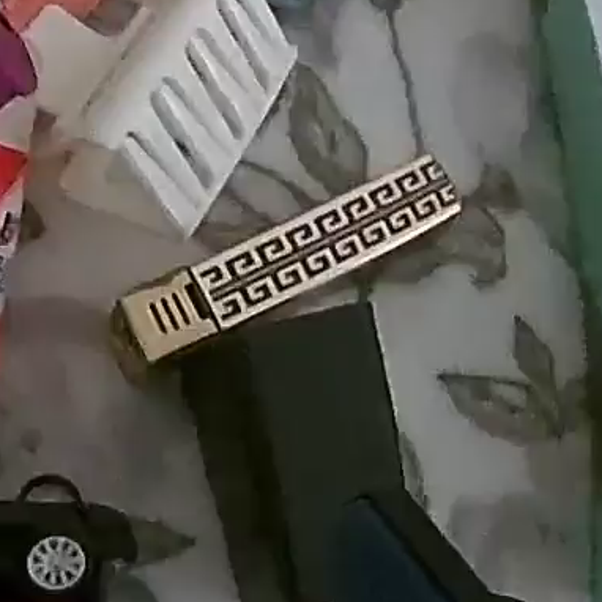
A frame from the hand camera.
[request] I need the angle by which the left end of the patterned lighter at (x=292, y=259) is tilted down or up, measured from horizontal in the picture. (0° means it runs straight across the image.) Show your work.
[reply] Ends: left (x=129, y=336); right (x=451, y=179)
Result: down by 26°
